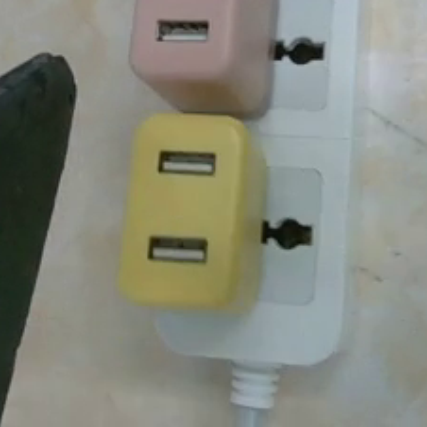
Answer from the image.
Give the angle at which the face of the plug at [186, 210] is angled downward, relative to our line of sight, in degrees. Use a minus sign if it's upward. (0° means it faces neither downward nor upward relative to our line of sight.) -6
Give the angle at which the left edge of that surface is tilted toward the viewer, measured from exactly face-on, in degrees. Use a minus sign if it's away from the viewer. -12
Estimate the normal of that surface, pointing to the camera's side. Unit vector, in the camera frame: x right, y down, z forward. x=-0.17, y=-0.10, z=-0.98
